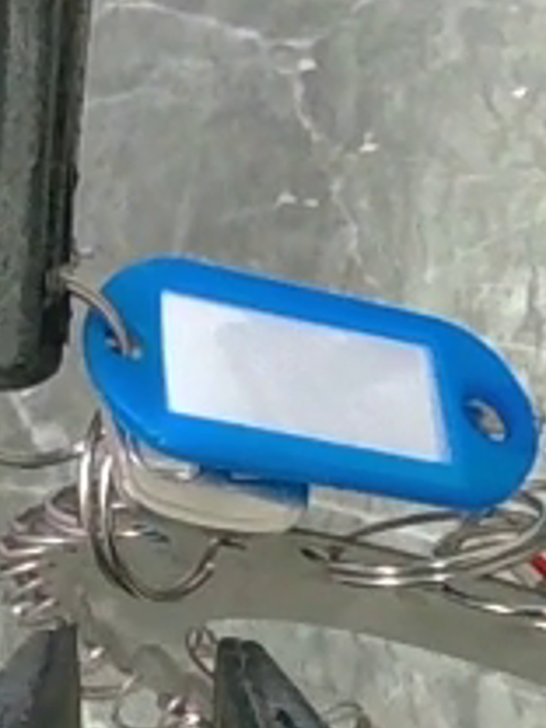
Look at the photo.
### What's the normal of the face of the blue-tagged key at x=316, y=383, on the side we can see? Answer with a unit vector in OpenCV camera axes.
x=0.39, y=-0.49, z=-0.78

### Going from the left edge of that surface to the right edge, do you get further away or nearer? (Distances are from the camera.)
further away

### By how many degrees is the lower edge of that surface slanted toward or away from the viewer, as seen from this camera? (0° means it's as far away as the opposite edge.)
32° toward

